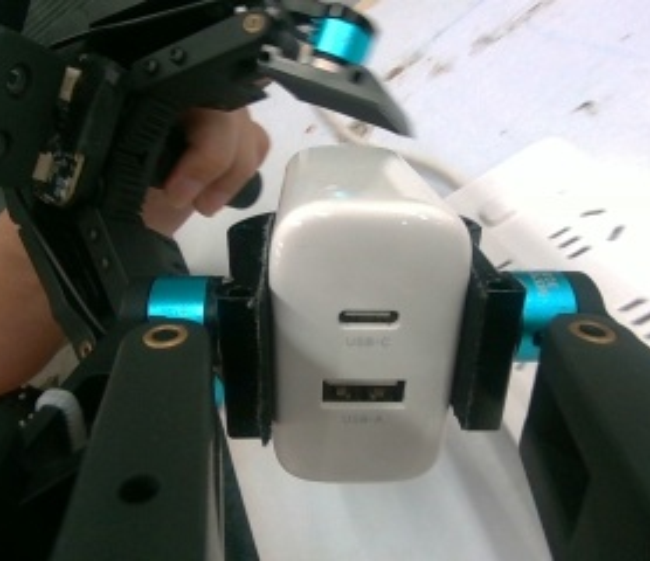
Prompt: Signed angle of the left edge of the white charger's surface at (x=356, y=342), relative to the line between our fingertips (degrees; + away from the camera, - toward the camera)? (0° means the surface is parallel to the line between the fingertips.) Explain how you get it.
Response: Normal (right, down, forward): x=0.02, y=0.35, z=-0.94
Line between the fingertips: x=1.00, y=0.01, z=0.04
Result: 1

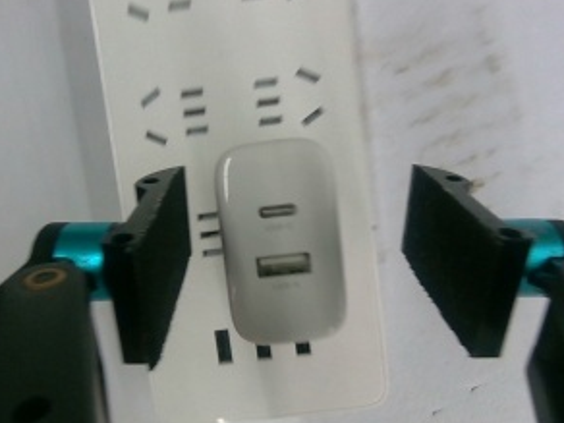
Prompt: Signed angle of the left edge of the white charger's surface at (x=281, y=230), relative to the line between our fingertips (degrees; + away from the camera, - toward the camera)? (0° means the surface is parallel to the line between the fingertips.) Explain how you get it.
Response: Normal (right, down, forward): x=0.07, y=-0.01, z=-1.00
Line between the fingertips: x=1.00, y=0.01, z=0.05
Result: -1

